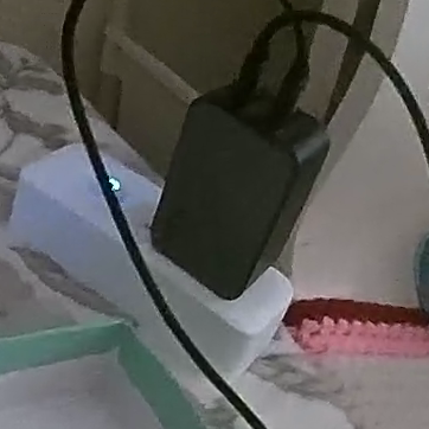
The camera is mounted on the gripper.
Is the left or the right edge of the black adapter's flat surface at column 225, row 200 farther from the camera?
Left.
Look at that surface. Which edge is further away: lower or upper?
Lower.
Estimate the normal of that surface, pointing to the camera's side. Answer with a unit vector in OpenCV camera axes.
(-0.42, 0.37, -0.83)
